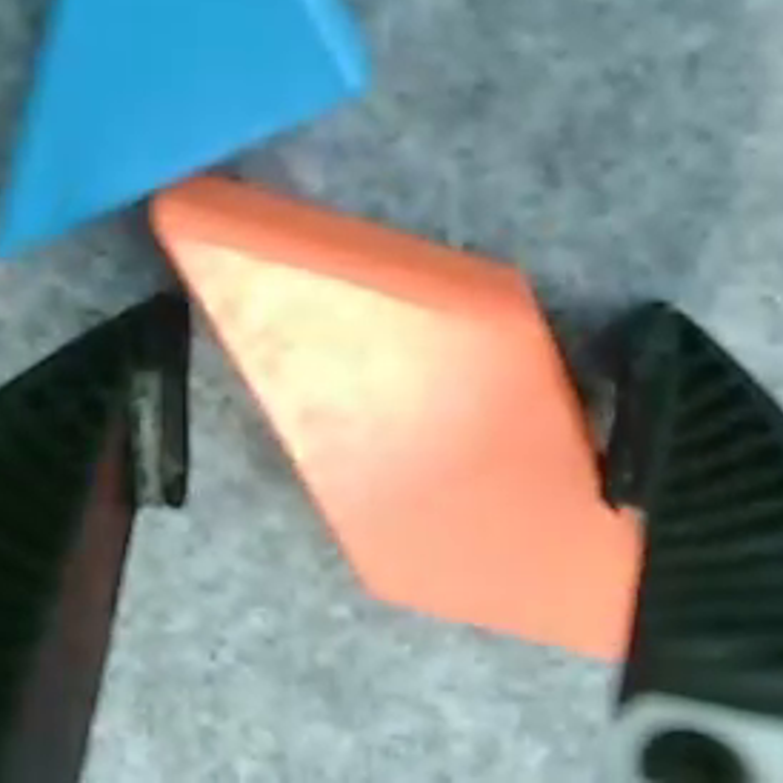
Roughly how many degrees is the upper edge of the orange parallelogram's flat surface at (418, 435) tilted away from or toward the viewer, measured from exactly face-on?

41 degrees toward

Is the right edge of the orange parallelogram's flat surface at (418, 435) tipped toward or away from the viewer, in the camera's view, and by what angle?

5 degrees away

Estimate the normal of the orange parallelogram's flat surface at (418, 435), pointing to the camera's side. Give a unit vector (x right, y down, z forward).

[0.05, 0.62, -0.78]

